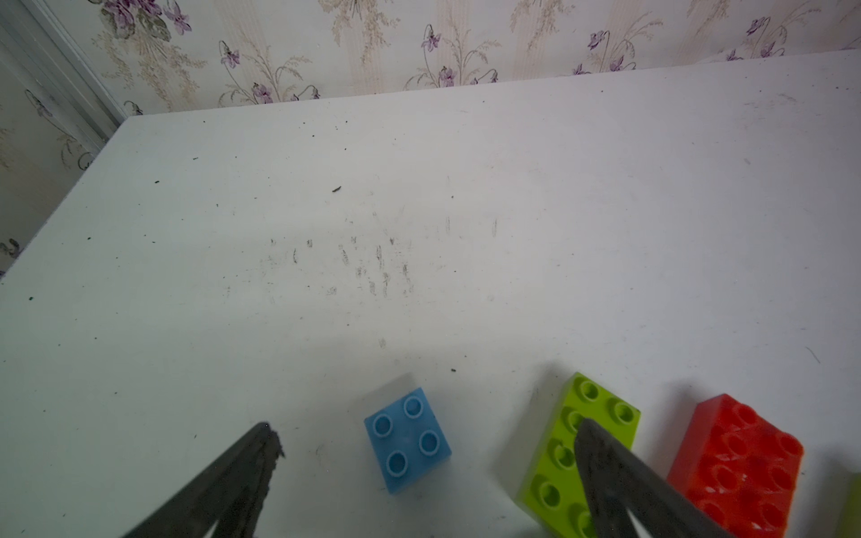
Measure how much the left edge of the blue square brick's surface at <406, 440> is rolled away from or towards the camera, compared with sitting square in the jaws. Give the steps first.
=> Normal (right, down, forward): [-0.01, -0.61, -0.79]
Line between the fingertips: [1.00, 0.00, 0.01]
Result: Away from the camera by 1°.
